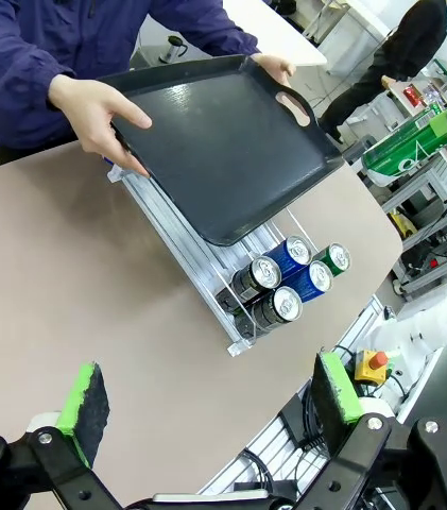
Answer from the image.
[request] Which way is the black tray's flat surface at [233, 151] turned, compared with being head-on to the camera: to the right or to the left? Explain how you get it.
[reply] Normal (right, down, forward): (0.47, -0.42, -0.77)
Result: To the right.
